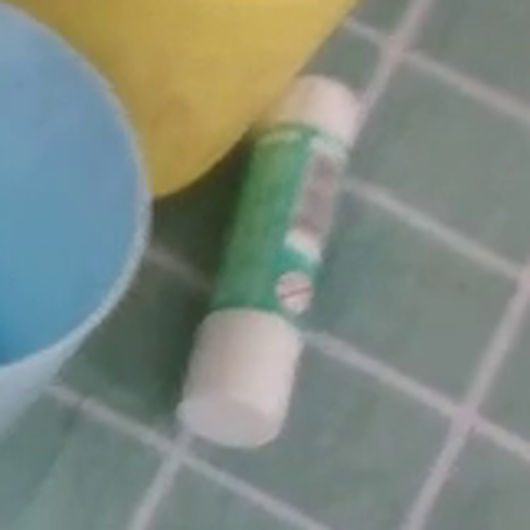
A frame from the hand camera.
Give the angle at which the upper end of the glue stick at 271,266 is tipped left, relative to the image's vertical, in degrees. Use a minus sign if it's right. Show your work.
Ends: upper 318,77; lower 227,447
Result: -14
